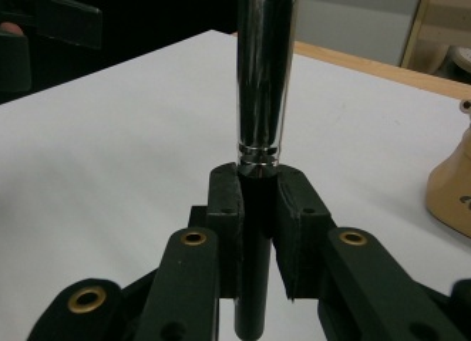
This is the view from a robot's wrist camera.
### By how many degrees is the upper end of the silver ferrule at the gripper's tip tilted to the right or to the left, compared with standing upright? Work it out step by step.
Ends: upper <267, 0>; lower <259, 177>
Axis, lower to upper (right, down, forward): (0.00, -0.84, -0.54)
Up: (-0.05, -0.75, -0.66)
Result: right by 2 deg

